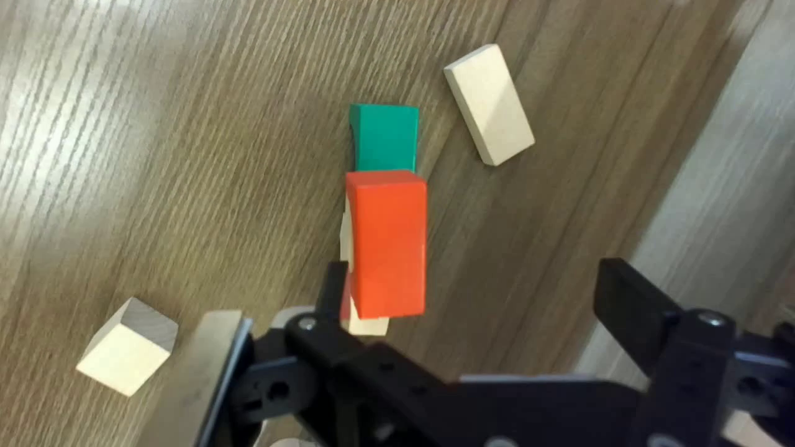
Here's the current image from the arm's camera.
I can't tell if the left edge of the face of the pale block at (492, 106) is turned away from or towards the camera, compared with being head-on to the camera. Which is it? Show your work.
Normal (right, down, forward): [0.24, 0.30, -0.92]
Result: Towards
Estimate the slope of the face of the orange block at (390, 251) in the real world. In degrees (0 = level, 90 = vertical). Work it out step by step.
Normal (right, down, forward): [0.25, 0.22, -0.94]
Up: [0.25, 0.28, -0.93]
Result: 4 degrees
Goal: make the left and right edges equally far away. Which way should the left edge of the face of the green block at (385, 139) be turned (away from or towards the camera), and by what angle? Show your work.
Normal (right, down, forward): [0.22, 0.25, -0.94]
Result: Turn it away from the camera by 11 degrees
